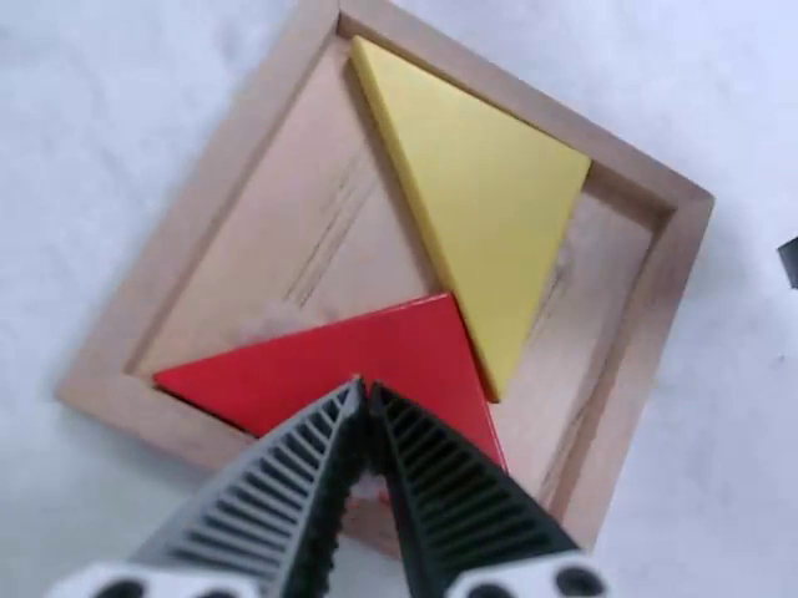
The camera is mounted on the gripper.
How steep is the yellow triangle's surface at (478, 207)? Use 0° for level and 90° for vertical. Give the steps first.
Normal (right, down, forward): (0.19, -0.20, -0.96)
Up: (0.19, -0.20, -0.96)
Result: 0°
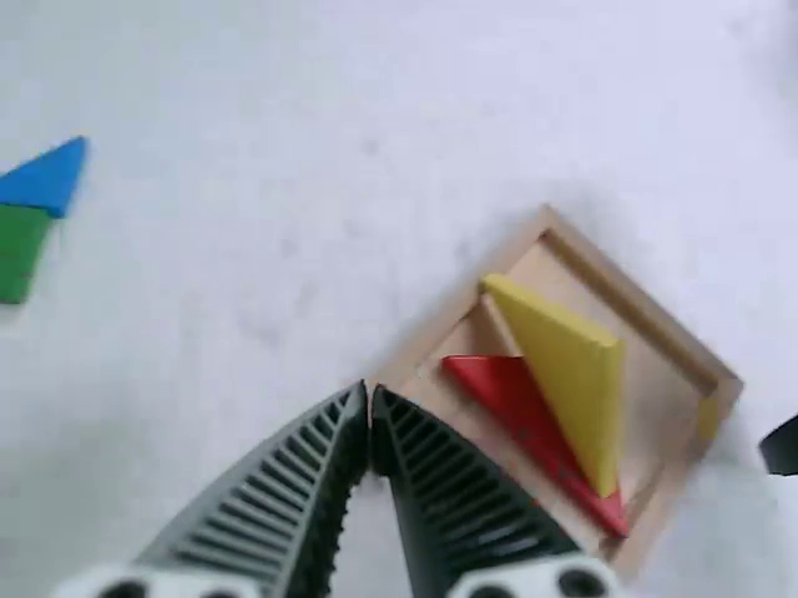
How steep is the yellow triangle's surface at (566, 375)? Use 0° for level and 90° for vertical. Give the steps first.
Normal (right, down, forward): (-0.87, 0.31, -0.39)
Up: (0.15, -0.36, -0.92)
Result: 83°
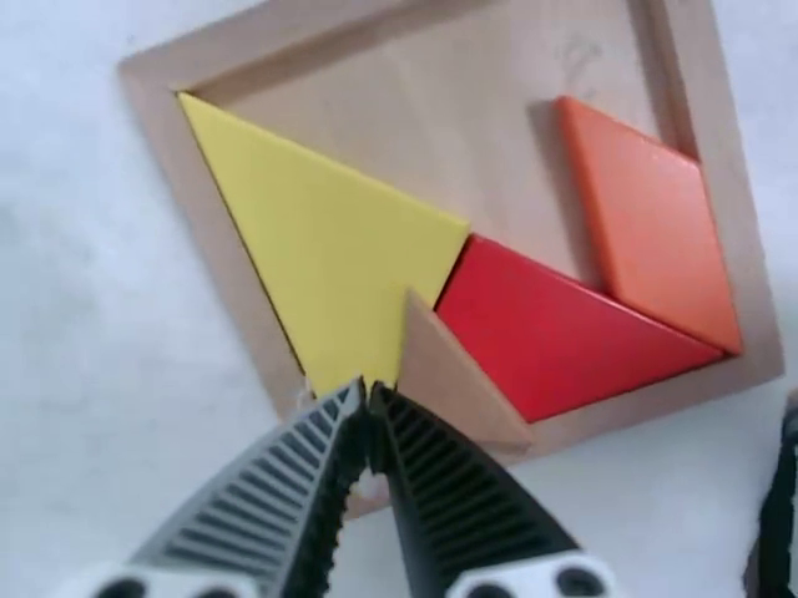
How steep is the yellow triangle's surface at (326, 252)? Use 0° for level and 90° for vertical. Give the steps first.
Normal (right, down, forward): (0.00, 0.23, -0.97)
Up: (0.01, 0.24, -0.97)
Result: 1°
